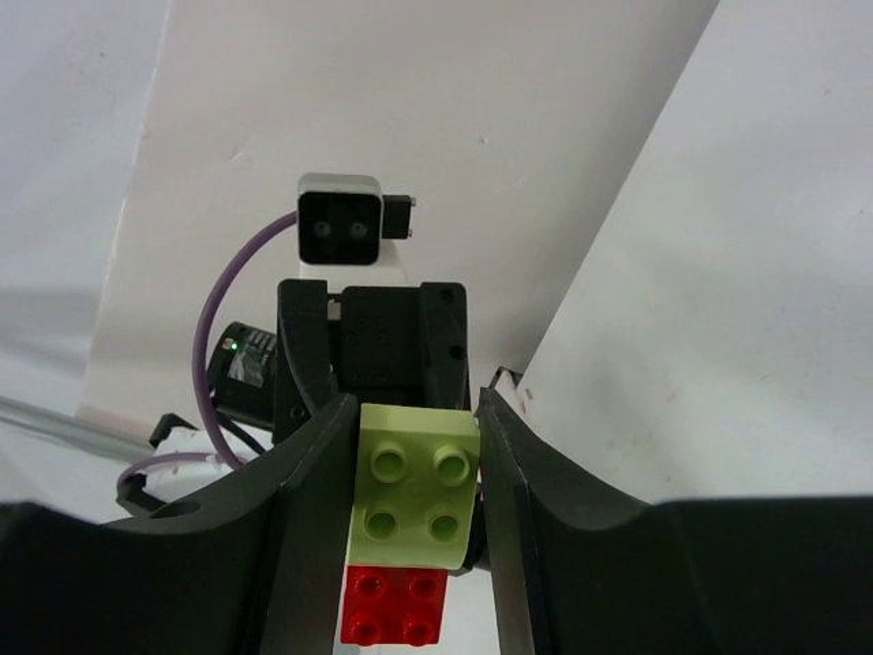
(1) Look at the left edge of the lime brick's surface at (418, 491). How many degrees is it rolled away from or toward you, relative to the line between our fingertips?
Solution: toward by 5 degrees
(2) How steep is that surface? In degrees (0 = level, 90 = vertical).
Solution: 88 degrees
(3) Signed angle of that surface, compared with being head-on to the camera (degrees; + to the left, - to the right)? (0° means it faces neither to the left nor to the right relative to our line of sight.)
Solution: -3
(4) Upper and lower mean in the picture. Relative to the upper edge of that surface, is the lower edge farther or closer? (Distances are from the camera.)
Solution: farther
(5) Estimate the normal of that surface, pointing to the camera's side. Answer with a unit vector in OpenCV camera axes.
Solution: (0.07, 0.20, -0.98)
